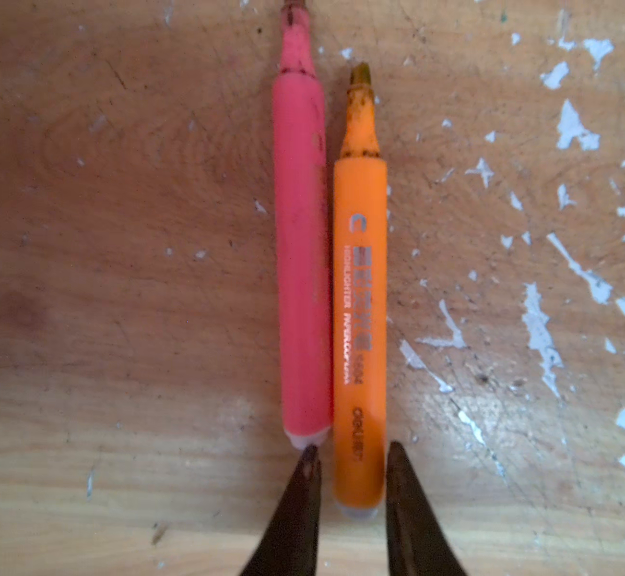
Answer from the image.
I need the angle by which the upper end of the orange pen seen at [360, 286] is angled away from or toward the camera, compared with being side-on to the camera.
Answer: 5 deg toward
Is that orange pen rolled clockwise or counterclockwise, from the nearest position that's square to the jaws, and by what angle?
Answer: 1 deg clockwise
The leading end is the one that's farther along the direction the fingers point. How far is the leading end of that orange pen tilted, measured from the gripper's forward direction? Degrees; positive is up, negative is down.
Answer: 65
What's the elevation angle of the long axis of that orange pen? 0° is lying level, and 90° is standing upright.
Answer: 2 deg
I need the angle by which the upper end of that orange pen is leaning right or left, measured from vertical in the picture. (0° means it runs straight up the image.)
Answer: 1 deg right
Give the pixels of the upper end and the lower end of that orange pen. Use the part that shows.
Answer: [362, 63] and [358, 517]
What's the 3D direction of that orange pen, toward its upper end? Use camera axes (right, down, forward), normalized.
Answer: x=0.00, y=-1.00, z=-0.07
